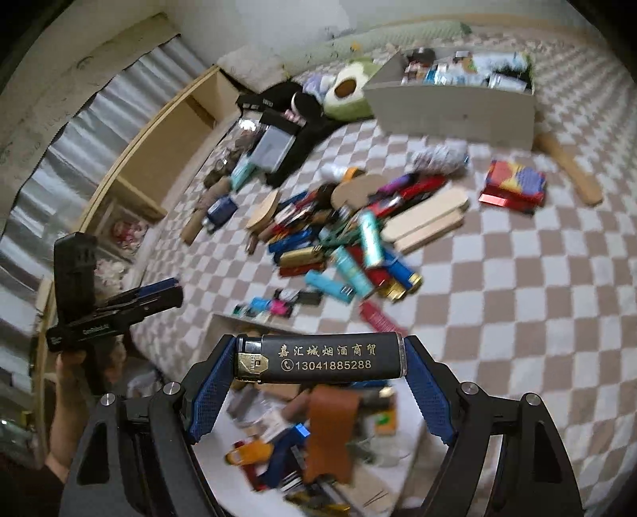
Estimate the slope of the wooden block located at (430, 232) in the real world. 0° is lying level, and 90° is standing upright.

2 degrees

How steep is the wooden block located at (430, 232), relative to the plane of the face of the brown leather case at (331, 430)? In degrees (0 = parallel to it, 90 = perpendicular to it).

8 degrees

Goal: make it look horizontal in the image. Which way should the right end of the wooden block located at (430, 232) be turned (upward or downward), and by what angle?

Turn it down by 28 degrees

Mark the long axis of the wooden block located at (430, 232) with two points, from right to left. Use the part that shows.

(463, 214) and (396, 250)

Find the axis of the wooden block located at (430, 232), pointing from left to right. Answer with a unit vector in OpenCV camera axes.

(0.84, -0.47, -0.28)

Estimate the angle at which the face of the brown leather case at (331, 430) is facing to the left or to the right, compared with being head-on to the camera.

Left by 16 degrees

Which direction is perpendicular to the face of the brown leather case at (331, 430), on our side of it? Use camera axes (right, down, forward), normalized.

(-0.31, -0.31, -0.90)

